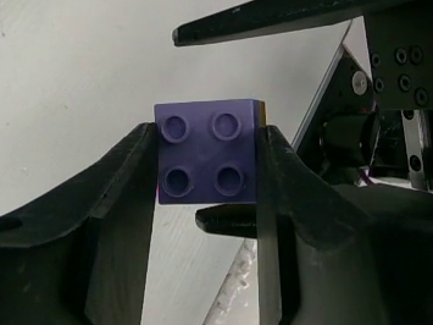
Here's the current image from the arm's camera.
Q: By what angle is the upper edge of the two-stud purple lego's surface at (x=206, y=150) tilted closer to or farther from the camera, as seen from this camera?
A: closer by 5°
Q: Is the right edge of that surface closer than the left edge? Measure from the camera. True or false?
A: true
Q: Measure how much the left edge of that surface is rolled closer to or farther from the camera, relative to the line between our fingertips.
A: farther by 7°
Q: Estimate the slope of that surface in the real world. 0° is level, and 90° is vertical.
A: 46°
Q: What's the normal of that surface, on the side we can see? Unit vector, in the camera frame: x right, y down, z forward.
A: (-0.13, 0.11, -0.99)
